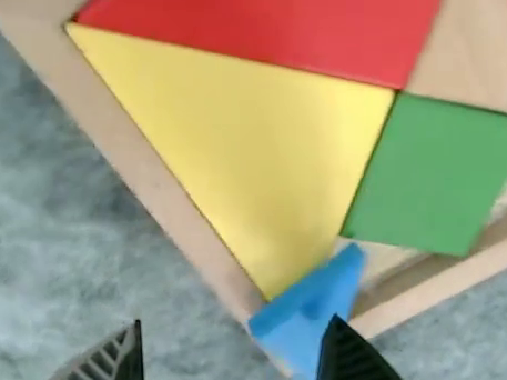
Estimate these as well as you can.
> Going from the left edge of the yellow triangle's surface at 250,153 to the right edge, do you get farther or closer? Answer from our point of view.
farther
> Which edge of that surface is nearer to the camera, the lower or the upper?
upper
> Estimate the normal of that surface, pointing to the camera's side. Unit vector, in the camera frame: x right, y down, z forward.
(0.15, 0.43, -0.89)
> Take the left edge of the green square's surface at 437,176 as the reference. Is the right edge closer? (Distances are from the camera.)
no
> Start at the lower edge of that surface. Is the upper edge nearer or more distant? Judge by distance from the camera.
nearer
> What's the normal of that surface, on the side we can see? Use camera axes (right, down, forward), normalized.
(0.13, 0.42, -0.90)
